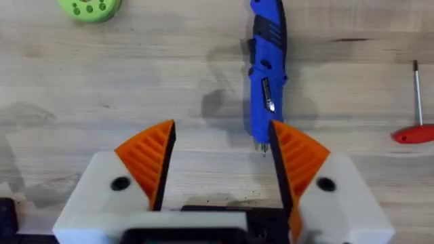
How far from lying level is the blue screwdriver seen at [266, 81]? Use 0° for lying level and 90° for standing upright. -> 2°
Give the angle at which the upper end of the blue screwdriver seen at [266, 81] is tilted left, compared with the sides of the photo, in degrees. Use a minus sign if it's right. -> -5
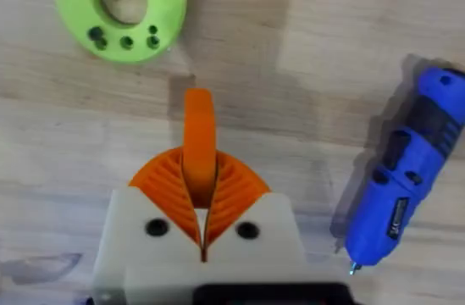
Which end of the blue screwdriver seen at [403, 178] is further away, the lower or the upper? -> The lower end
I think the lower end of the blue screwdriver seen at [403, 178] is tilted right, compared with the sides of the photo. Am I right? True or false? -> False
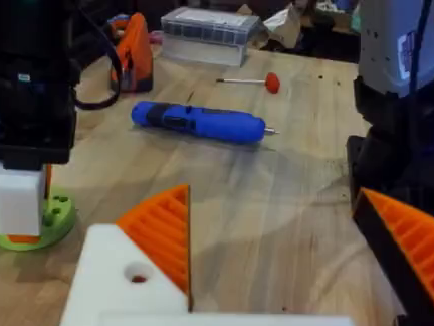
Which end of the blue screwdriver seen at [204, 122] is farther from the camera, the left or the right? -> The left end
